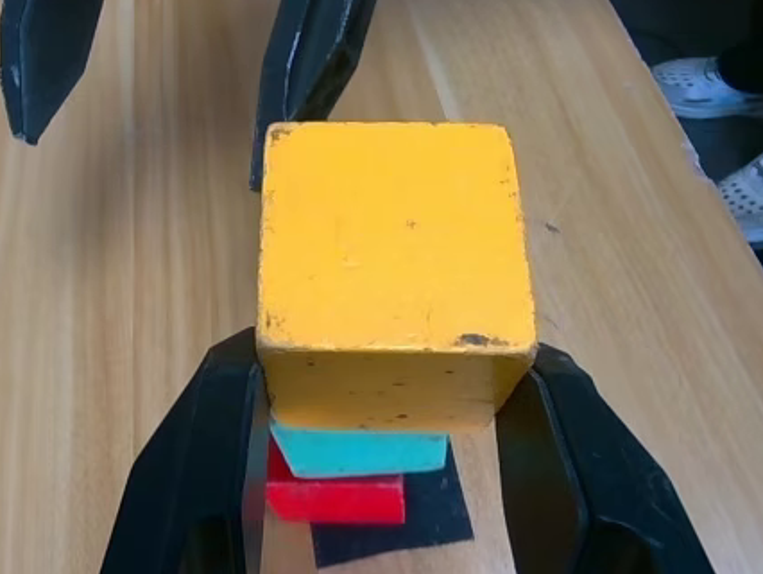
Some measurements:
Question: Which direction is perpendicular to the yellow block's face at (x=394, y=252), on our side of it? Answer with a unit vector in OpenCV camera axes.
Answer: (0.01, -0.44, -0.90)

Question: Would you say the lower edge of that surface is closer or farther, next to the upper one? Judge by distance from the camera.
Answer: closer

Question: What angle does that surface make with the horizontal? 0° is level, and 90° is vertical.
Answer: 10°

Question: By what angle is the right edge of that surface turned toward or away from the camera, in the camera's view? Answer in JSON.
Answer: {"direction": "away", "degrees": 2}

